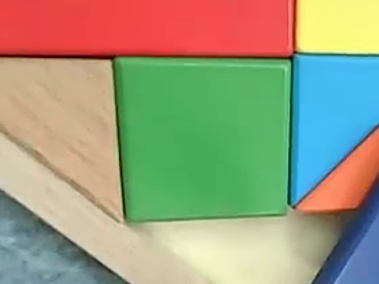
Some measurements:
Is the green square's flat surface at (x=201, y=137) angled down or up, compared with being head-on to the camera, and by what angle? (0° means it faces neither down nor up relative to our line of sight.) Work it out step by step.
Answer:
Normal (right, down, forward): (0.05, 0.25, -0.97)
Result: 14 degrees down.
